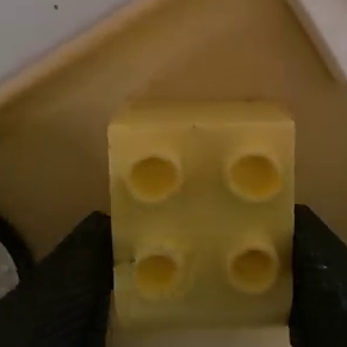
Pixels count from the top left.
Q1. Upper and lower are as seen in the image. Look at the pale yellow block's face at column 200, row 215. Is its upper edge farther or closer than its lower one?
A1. closer

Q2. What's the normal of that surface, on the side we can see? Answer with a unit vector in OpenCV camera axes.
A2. (-0.03, 0.29, -0.96)

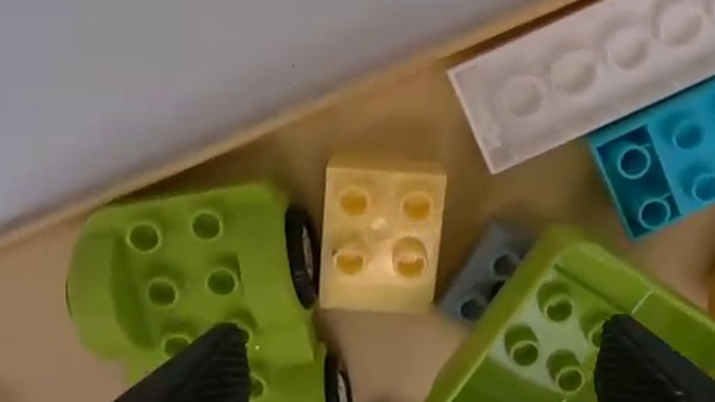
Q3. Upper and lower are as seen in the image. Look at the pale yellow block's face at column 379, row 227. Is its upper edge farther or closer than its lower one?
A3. closer

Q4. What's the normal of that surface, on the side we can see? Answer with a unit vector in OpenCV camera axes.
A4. (0.00, 0.28, -0.96)

